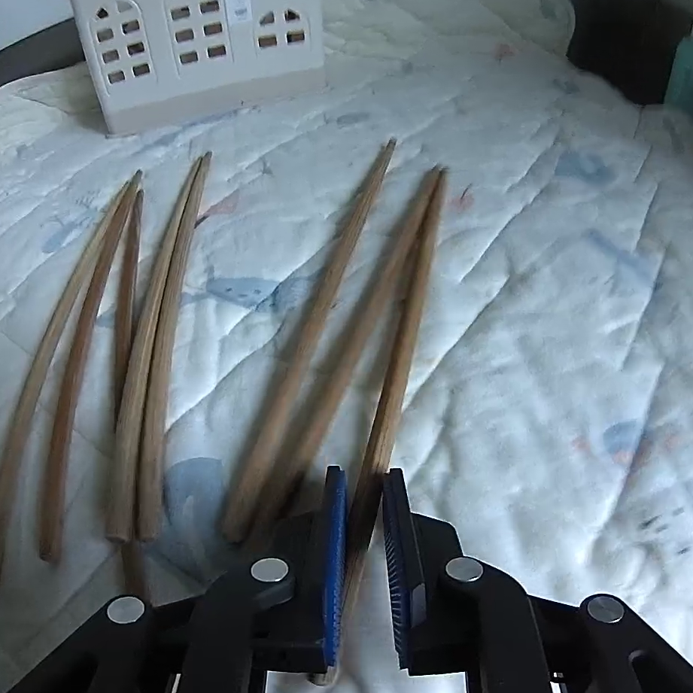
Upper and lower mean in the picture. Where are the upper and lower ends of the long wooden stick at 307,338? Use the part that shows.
392,139 and 230,541
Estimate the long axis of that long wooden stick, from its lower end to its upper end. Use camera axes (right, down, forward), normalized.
[0.26, -0.76, 0.60]
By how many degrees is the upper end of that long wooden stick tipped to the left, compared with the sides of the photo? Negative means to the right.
-22
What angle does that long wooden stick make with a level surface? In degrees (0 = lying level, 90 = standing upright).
0 deg.
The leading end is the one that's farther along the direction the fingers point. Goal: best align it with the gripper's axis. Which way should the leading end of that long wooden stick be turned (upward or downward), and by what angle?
Turn it 39 deg down.
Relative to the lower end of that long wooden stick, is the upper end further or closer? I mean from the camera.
Further.
